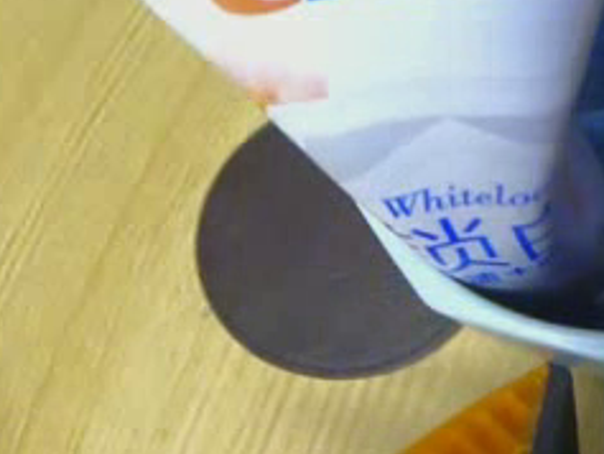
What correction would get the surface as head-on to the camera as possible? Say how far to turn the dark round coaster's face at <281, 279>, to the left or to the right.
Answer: turn it right by 19 deg
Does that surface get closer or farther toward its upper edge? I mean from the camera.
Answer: farther
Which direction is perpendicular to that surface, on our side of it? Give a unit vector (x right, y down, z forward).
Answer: [-0.30, -0.32, -0.90]
